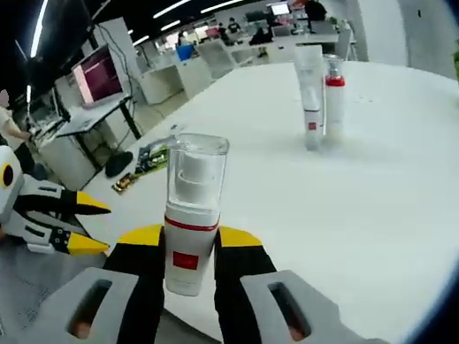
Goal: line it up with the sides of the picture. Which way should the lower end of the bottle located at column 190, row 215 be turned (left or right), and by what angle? Turn it right by 7 degrees
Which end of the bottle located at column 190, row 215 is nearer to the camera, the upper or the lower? The upper end
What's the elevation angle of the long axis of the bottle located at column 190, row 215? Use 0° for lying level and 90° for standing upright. 62 degrees
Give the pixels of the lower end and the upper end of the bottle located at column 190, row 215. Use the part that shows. column 180, row 294 and column 200, row 134
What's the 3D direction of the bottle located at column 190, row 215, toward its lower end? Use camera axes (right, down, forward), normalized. x=-0.16, y=0.92, z=0.37
